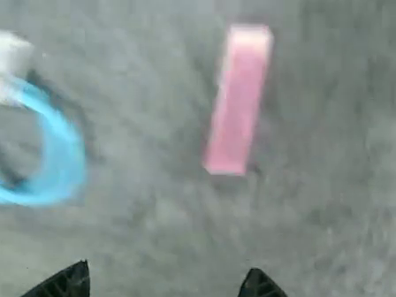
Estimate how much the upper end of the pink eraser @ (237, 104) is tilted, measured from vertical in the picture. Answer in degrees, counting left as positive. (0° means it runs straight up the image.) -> -11
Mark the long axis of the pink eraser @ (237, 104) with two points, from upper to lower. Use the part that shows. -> (253, 24) and (223, 175)
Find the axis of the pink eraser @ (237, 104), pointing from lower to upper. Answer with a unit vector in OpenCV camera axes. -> [0.16, -0.98, -0.09]
